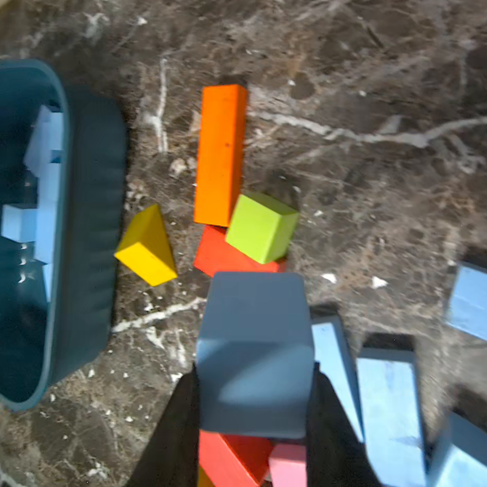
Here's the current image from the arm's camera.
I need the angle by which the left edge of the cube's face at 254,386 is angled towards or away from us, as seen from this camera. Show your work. Normal (right, down, forward): x=-0.06, y=0.39, z=-0.92
Result: away from us by 2 deg
